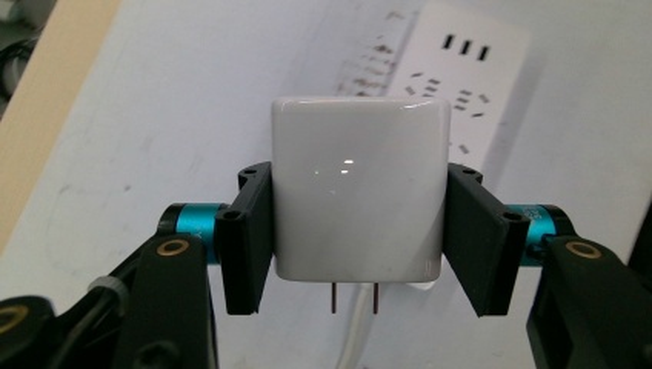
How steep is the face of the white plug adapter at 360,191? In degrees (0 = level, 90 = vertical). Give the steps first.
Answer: Normal (right, down, forward): (-0.06, 0.17, -0.98)
Up: (-0.12, -0.11, -0.99)
Result: 16 degrees
